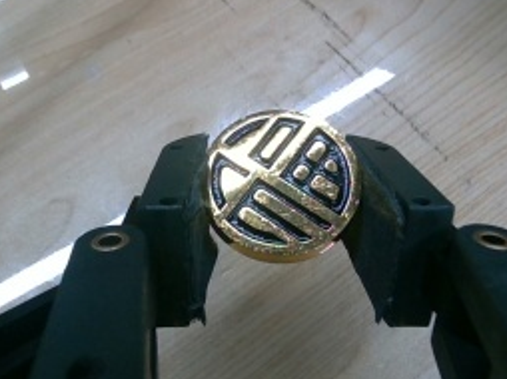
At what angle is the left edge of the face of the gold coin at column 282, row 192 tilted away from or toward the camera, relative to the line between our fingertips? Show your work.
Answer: Normal (right, down, forward): x=0.02, y=-0.35, z=-0.94
Line between the fingertips: x=1.00, y=0.00, z=0.02
Result: 0°.
